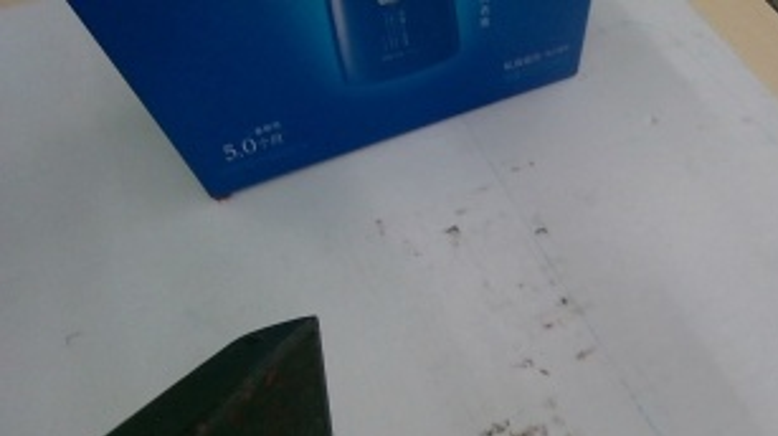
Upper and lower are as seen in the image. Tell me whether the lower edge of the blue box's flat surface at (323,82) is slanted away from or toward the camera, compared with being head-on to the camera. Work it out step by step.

Normal (right, down, forward): [0.34, 0.72, -0.60]
Result: away

